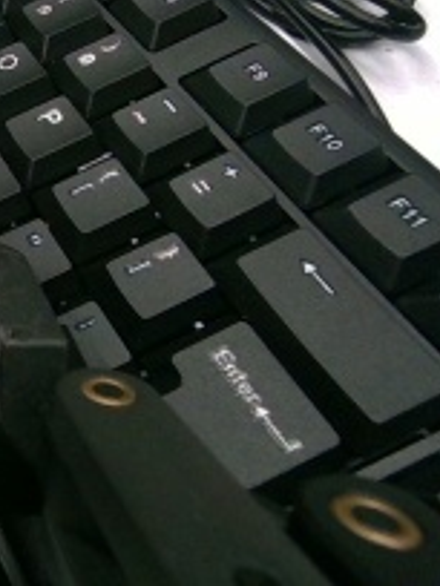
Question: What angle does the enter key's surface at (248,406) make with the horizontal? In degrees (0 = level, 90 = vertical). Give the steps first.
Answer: Normal (right, down, forward): x=0.23, y=-0.41, z=-0.88
Up: x=0.22, y=-0.42, z=-0.88
Result: 1 deg.

